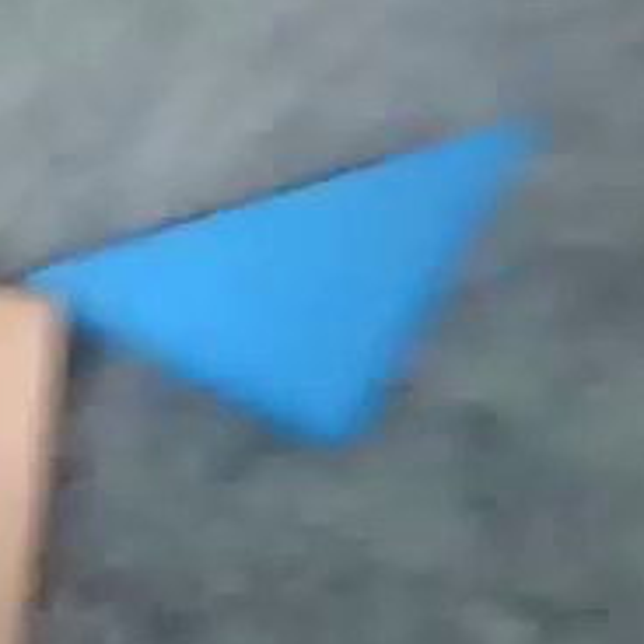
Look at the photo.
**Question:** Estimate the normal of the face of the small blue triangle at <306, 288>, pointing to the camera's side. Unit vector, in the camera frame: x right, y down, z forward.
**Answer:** [0.30, -0.10, -0.95]

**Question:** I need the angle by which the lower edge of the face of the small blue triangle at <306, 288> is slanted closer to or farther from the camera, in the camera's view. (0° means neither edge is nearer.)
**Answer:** Closer to the camera by 7 degrees.

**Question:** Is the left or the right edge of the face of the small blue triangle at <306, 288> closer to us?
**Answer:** The left edge.

